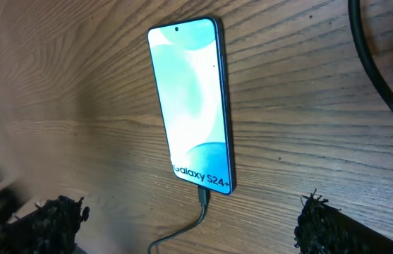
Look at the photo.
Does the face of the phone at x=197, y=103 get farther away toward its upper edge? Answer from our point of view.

nope

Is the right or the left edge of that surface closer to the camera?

right

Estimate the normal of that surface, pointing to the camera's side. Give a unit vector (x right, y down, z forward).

x=-0.60, y=0.36, z=-0.71

